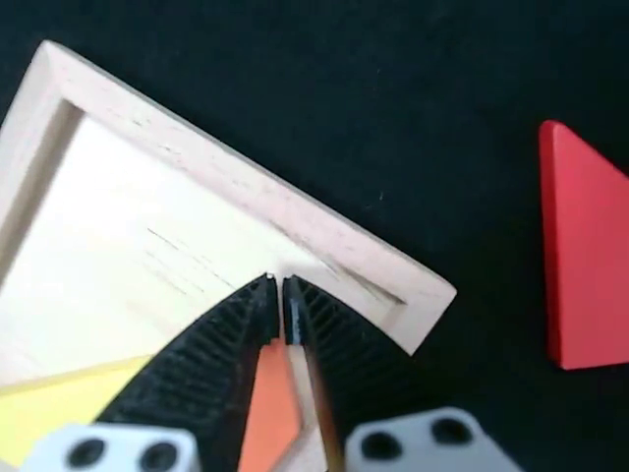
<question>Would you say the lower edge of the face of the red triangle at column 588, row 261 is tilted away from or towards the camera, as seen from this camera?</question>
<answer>away</answer>
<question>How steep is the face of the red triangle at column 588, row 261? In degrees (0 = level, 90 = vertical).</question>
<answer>2 degrees</answer>
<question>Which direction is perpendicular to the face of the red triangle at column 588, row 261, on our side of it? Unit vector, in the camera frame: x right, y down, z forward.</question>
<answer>[0.03, 0.19, -0.98]</answer>
